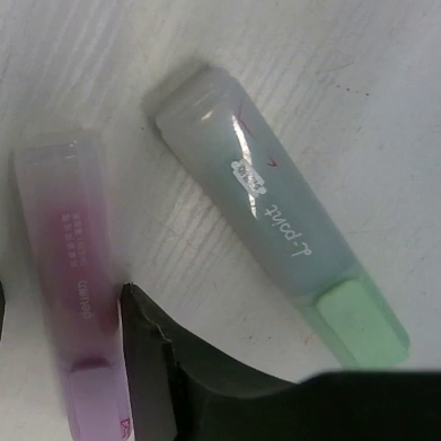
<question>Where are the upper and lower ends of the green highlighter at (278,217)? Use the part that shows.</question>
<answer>(183,85) and (385,368)</answer>
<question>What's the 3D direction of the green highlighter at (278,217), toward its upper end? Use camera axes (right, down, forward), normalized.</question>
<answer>[-0.54, -0.72, -0.44]</answer>
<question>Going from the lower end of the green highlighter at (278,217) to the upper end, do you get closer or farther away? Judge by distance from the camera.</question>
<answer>closer</answer>
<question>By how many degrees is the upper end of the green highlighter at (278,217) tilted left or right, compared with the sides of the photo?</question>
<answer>left by 36°</answer>
